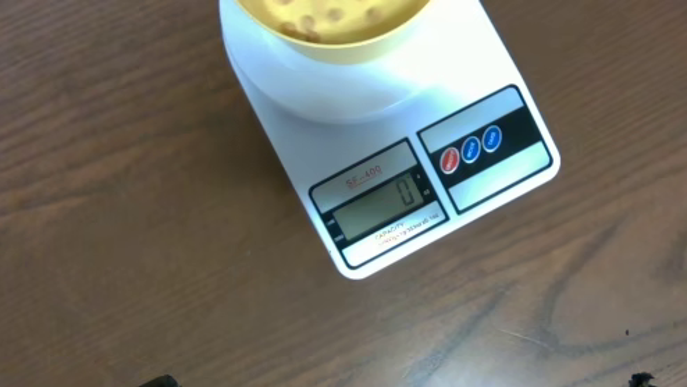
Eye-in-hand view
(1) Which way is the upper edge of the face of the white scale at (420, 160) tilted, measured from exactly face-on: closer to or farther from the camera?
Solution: farther from the camera
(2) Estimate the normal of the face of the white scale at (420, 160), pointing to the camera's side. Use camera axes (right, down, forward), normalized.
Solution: (-0.09, -0.09, -0.99)
